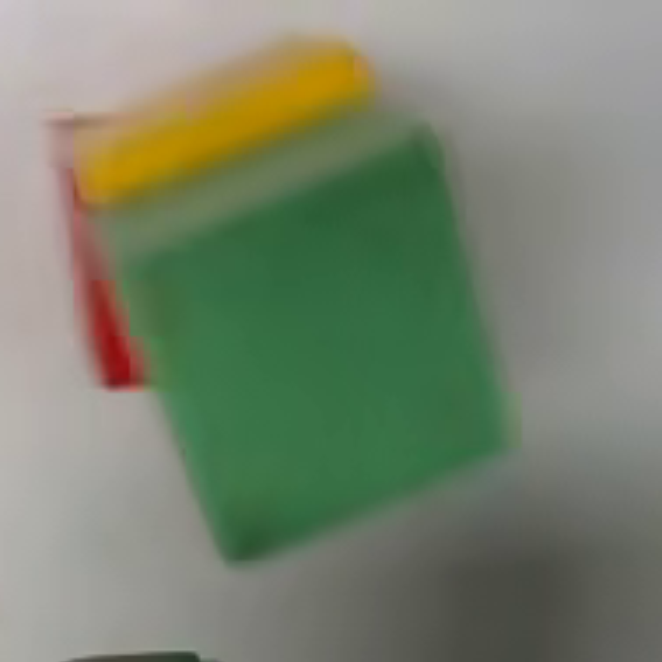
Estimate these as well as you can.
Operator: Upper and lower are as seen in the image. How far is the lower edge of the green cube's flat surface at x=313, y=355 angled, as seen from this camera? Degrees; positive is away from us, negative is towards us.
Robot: 7
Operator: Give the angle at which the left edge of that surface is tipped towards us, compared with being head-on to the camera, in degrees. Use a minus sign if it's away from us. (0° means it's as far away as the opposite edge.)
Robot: 10
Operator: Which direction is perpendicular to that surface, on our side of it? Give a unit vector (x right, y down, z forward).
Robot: [0.19, 0.11, -0.98]
